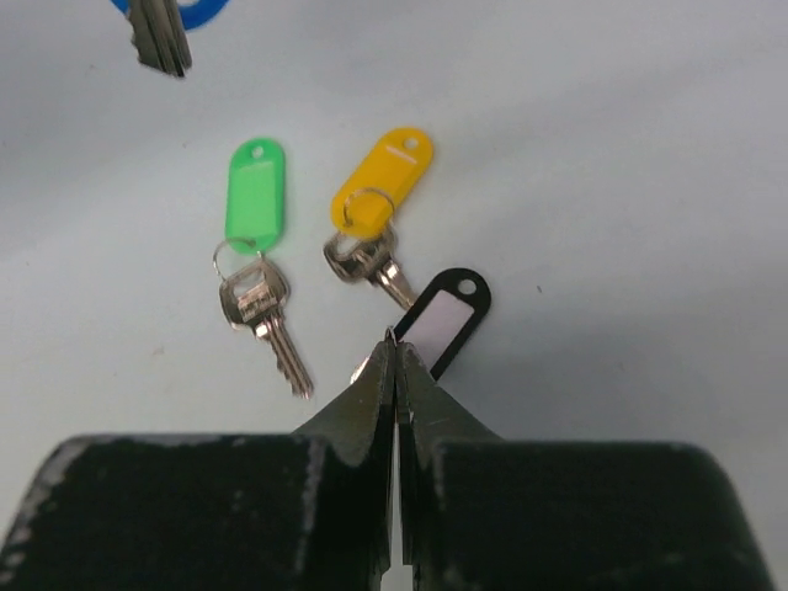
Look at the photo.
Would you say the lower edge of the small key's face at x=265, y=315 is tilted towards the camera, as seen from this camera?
yes
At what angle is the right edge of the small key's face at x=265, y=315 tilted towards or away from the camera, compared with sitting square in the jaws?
towards the camera by 10°
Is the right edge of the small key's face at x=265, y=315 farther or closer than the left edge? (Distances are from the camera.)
closer
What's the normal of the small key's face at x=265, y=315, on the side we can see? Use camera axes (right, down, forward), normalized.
(-0.20, -0.19, -0.96)
